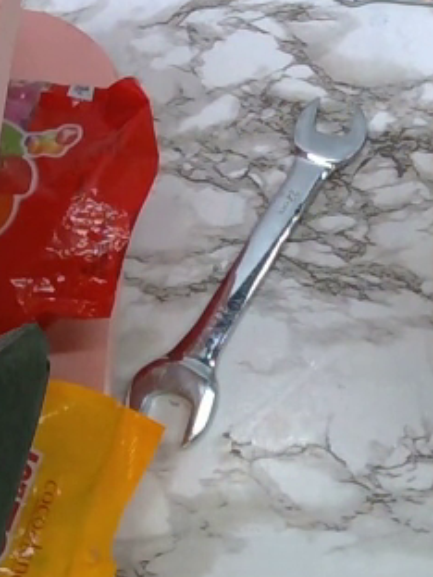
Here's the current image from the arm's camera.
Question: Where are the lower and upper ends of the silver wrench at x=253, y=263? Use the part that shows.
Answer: x=157, y=426 and x=347, y=103

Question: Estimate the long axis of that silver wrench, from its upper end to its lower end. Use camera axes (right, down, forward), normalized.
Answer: (-0.50, 0.84, -0.20)

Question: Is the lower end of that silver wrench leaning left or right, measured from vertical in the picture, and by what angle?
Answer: 30° left

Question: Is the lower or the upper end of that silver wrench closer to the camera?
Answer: lower

